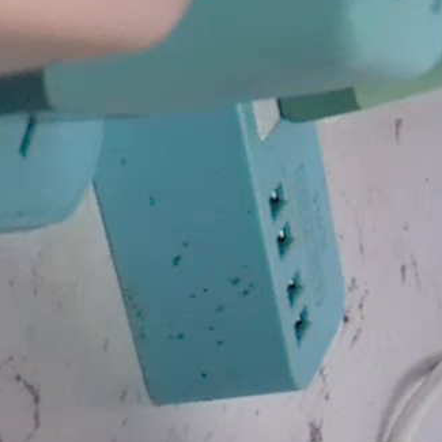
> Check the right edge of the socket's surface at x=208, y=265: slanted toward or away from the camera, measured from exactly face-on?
Toward.
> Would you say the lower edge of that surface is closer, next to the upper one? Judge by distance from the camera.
Nope.
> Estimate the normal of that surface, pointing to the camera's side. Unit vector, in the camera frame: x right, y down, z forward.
(-0.18, 0.40, -0.90)
